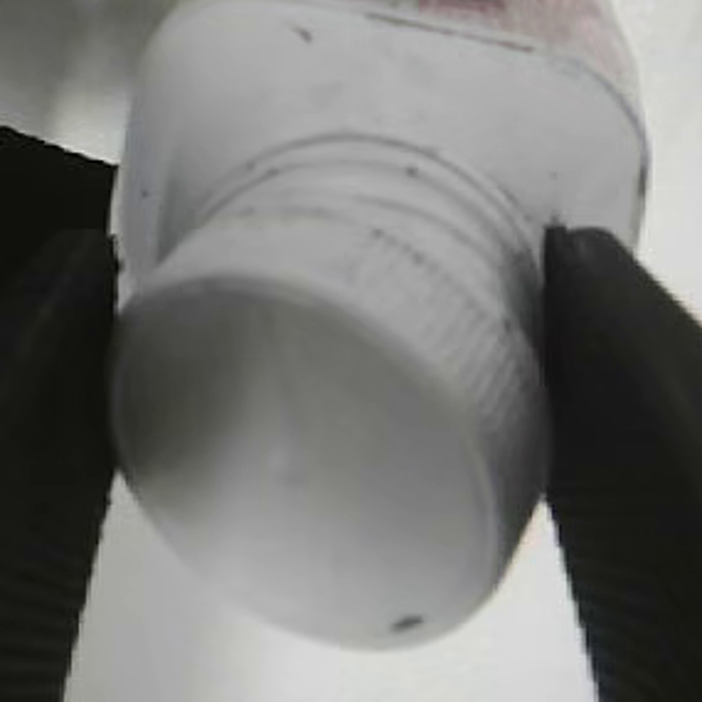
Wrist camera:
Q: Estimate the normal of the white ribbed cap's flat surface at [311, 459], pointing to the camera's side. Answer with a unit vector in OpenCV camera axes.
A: [-0.26, 0.48, -0.84]
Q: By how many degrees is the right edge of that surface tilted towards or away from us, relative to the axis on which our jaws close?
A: 17° towards
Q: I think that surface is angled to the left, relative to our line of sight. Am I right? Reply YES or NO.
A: YES
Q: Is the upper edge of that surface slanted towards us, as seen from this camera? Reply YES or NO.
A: YES
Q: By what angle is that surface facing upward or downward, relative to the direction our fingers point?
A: 8° up
